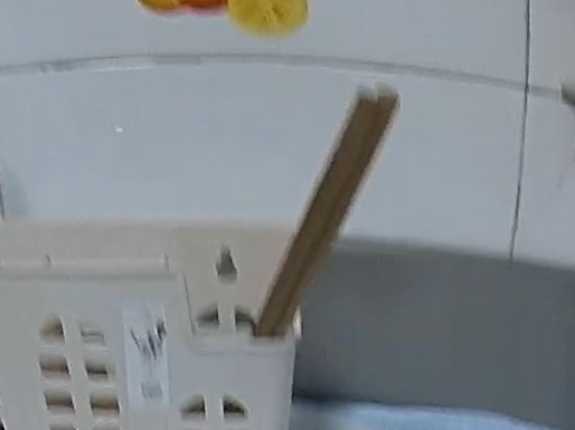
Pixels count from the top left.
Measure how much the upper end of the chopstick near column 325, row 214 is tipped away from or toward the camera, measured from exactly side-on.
Toward by 41 deg.
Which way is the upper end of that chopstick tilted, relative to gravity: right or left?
Right.
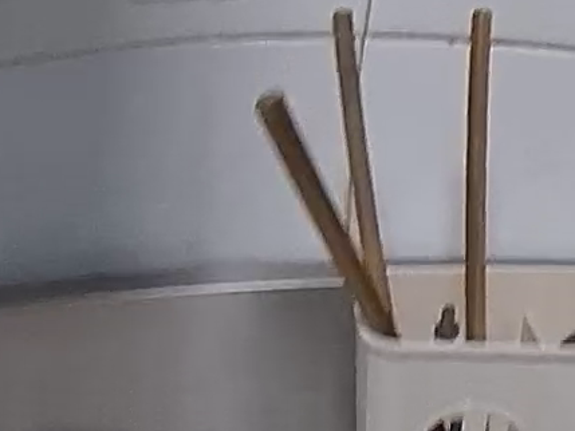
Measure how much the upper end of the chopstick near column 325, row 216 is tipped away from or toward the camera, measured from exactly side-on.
Toward by 35 deg.
